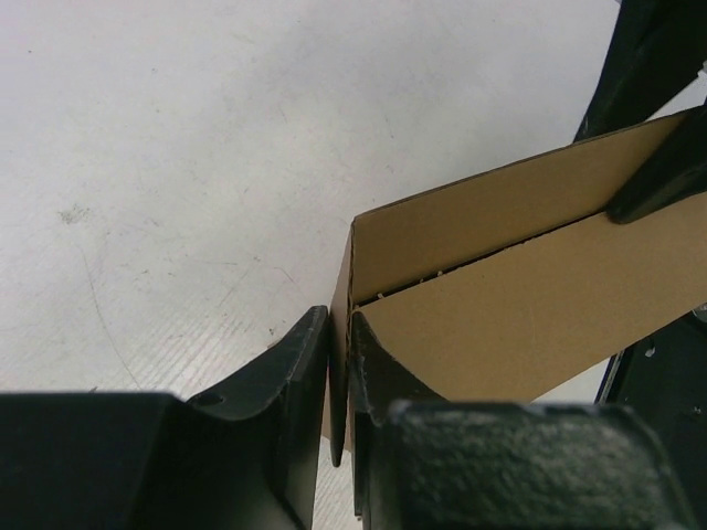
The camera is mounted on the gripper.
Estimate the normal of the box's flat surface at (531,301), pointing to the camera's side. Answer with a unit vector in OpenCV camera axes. [0.25, -0.14, -0.96]
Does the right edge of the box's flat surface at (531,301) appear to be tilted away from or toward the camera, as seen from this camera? Away.
